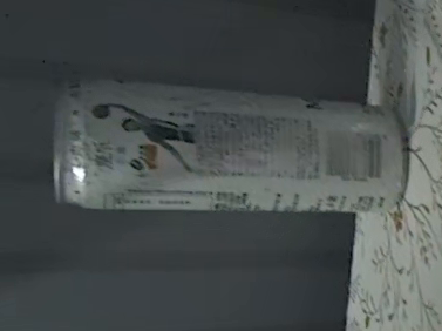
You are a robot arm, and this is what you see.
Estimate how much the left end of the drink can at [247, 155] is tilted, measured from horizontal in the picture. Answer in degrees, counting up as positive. 3
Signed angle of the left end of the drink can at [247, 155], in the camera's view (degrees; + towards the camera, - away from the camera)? 7
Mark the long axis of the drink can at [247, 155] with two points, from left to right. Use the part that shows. [52, 144] and [406, 164]
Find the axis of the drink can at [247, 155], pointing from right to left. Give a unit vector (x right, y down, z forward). (-0.99, -0.03, -0.10)
